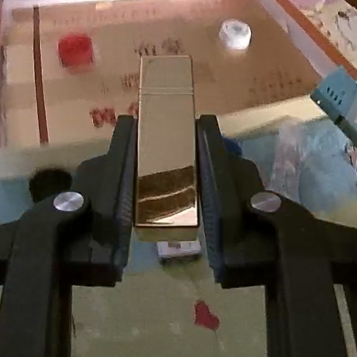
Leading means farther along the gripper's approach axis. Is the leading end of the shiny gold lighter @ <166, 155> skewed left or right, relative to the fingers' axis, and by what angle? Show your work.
Ends: upper <167, 54>; lower <165, 254>
Axis, lower to upper (right, down, forward): x=0.00, y=-0.96, z=0.29
Fingers: x=-0.03, y=-0.61, z=0.79
Result: 1 degree right.

